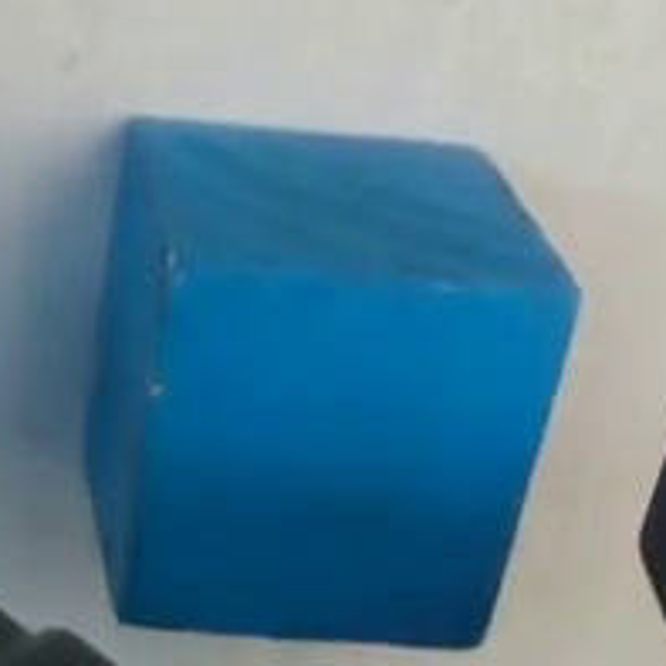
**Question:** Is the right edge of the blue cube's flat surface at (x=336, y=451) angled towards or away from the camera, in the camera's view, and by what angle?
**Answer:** 11° away from the camera.

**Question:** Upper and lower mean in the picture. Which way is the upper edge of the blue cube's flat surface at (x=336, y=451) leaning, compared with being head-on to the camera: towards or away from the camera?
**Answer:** Towards the camera.

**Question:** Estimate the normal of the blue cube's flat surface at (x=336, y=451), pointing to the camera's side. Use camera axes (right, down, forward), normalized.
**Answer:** x=0.17, y=0.39, z=-0.90

